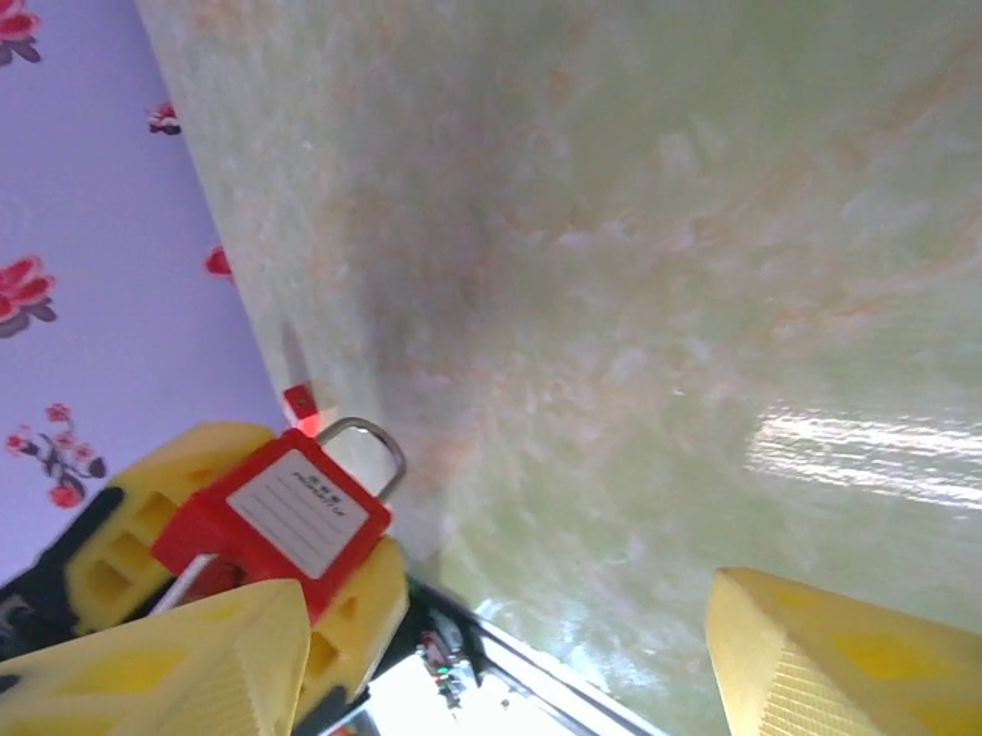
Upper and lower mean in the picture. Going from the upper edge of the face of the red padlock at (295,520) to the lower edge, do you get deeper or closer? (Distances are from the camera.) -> closer
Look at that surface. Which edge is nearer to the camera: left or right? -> left
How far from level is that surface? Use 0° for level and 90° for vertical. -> 60 deg
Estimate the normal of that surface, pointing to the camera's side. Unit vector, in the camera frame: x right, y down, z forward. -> [0.63, -0.68, -0.38]
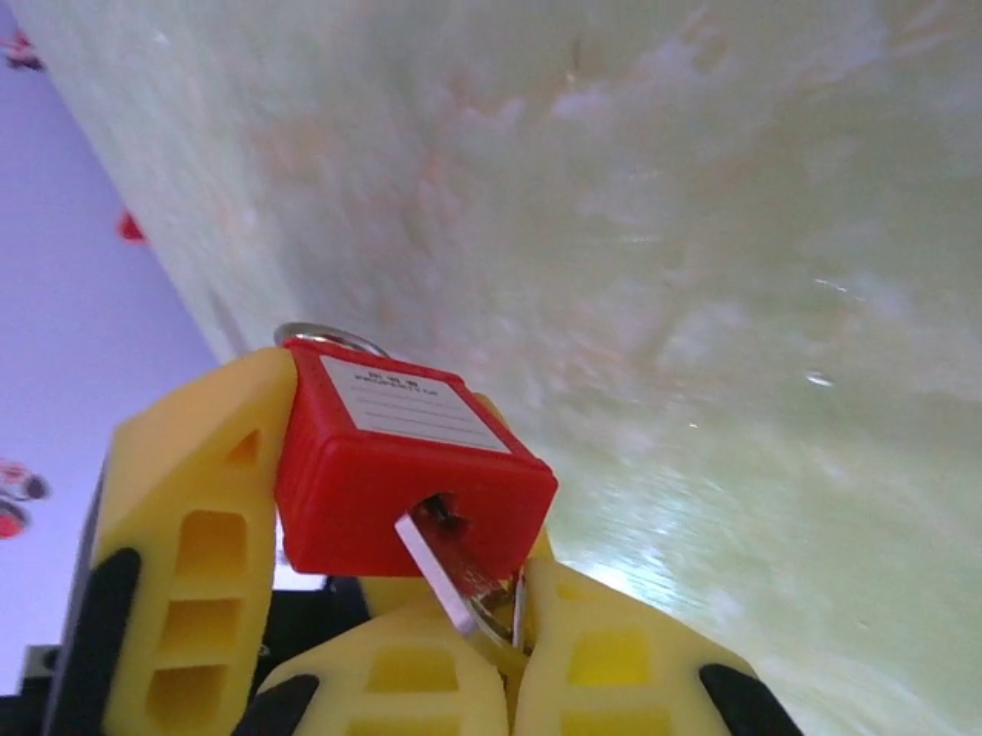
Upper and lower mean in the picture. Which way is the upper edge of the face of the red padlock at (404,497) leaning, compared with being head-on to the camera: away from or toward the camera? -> toward
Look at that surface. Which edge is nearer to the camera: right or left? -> left
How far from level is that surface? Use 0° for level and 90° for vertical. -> 68 deg
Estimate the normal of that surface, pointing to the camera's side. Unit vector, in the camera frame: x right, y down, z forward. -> [0.34, 0.38, -0.86]
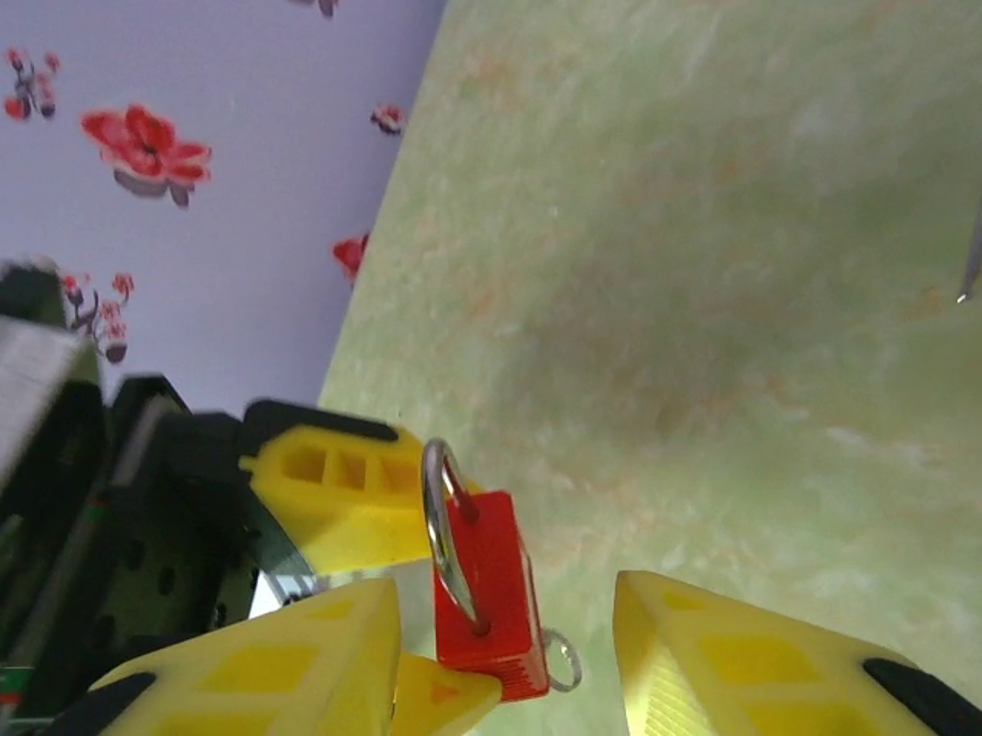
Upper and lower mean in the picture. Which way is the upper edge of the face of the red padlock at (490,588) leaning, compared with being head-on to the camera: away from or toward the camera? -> away
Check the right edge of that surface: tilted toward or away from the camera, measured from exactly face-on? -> toward
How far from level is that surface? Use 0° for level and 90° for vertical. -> 44 deg
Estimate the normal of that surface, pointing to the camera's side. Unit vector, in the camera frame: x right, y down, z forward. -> [-0.15, -0.61, -0.78]
